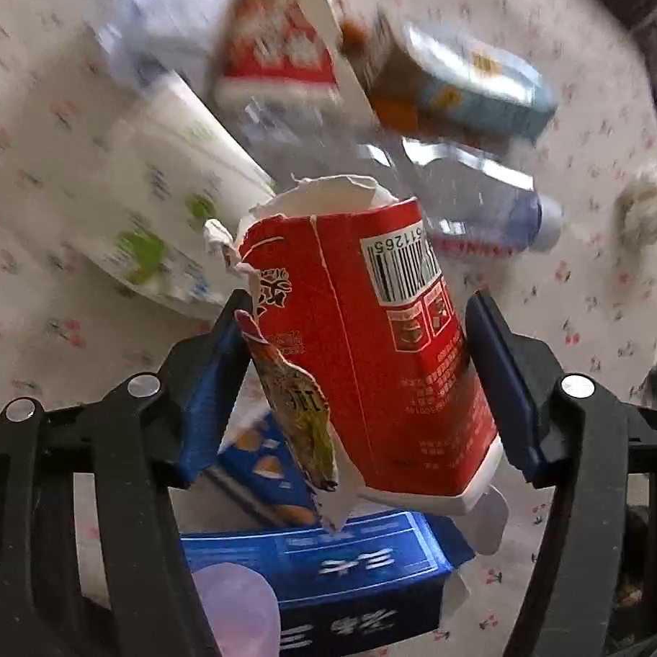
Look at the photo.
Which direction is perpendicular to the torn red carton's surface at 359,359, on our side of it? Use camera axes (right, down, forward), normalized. [-0.24, 0.30, -0.92]
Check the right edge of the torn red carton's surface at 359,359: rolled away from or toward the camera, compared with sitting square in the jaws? Toward the camera
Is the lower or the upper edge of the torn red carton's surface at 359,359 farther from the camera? The lower edge
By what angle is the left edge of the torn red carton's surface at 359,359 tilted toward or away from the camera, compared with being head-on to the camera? Away from the camera by 11 deg
